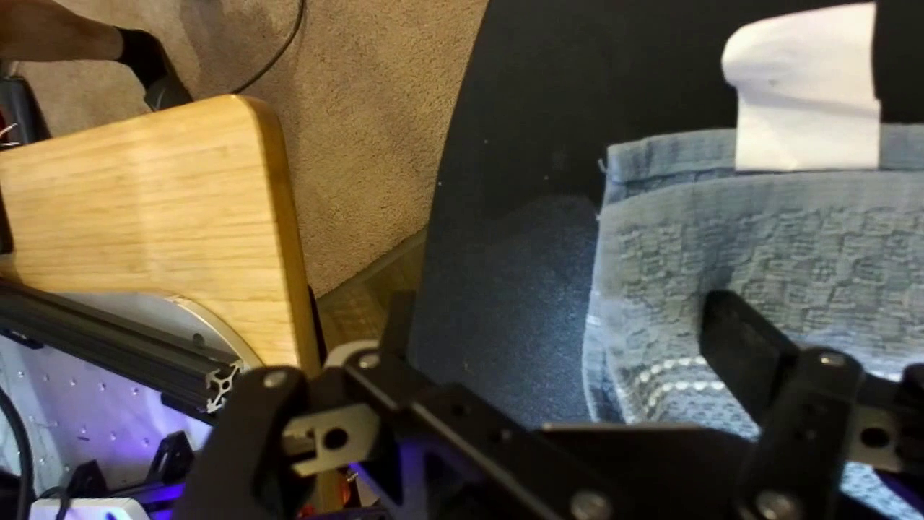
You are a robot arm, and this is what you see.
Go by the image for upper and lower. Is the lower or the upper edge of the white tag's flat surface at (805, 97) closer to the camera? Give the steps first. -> Normal (right, down, forward): x=-0.34, y=-0.14, z=-0.93
Result: lower
